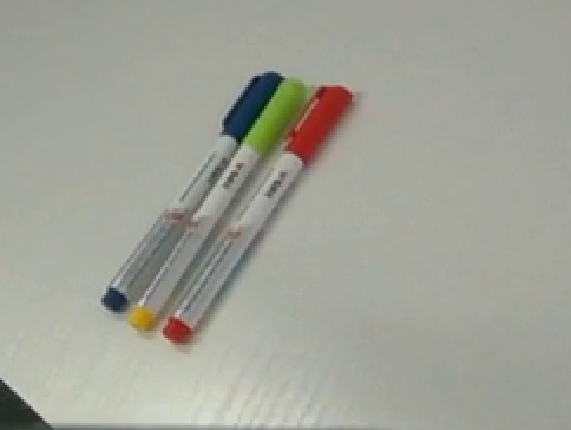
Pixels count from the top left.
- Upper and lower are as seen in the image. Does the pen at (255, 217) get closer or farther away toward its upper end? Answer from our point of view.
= farther away
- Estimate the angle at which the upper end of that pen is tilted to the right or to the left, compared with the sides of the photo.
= 34° right
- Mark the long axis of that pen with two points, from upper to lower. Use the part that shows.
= (341, 86) and (172, 341)
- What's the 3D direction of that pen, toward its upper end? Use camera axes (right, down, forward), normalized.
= (0.48, -0.78, 0.40)
